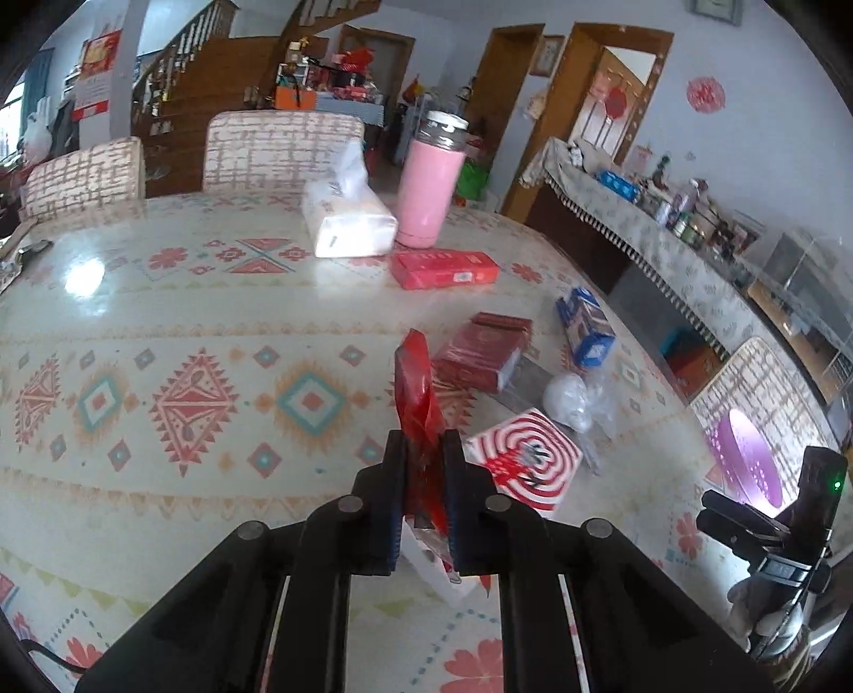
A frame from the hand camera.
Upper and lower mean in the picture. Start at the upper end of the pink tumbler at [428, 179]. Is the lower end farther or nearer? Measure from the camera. farther
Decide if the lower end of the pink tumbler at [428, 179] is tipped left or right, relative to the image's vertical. left
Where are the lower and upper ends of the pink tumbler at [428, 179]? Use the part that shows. [413, 248] and [444, 112]
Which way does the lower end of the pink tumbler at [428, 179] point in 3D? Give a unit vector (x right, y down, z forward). x=-0.20, y=0.77, z=0.61
